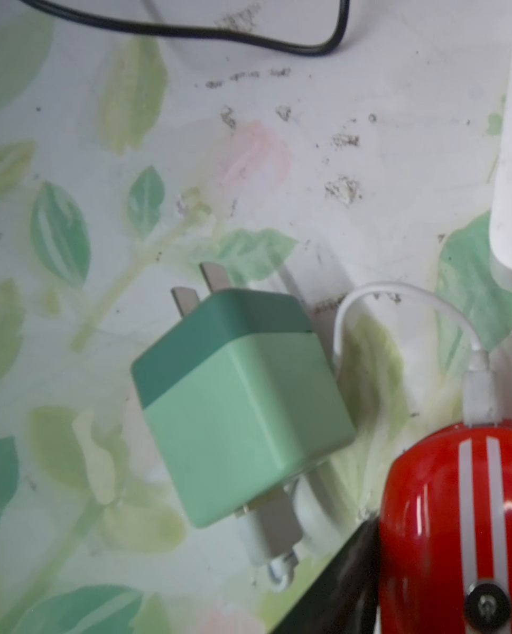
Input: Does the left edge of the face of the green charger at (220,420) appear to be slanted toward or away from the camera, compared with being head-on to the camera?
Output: away
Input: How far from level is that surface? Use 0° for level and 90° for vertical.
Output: 9°
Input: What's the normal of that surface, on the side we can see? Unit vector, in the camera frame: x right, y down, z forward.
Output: (-0.71, -0.06, -0.71)
